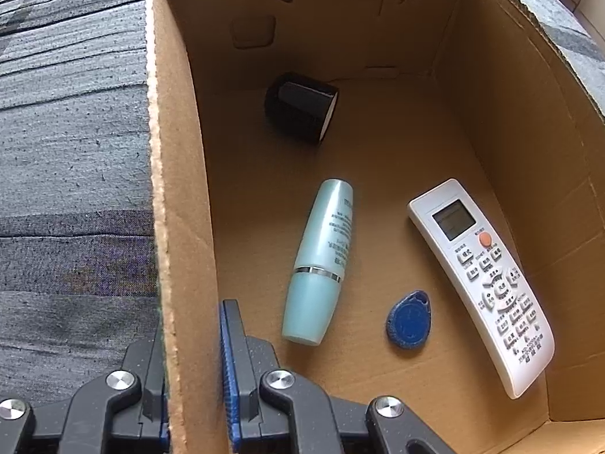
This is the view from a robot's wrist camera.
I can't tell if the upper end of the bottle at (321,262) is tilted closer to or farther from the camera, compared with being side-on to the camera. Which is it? farther
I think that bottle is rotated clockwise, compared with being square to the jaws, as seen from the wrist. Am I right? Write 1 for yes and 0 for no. 1
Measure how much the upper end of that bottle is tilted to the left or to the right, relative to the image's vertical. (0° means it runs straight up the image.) 13° right
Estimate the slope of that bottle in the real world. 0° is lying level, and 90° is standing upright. 4°
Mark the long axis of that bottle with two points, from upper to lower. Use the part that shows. (338,179) and (300,343)
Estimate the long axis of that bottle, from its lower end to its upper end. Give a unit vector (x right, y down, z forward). [0.22, -0.90, 0.38]
